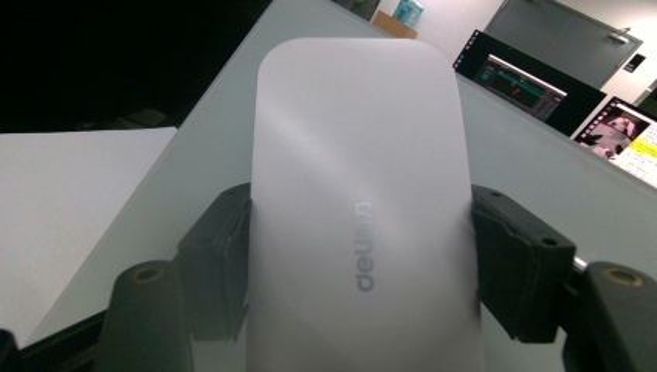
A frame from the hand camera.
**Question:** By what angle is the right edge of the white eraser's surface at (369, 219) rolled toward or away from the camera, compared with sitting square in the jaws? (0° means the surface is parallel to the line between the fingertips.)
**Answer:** 0°.

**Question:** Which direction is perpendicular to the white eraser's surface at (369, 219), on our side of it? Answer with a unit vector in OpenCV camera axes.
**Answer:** x=0.01, y=-0.23, z=-0.97

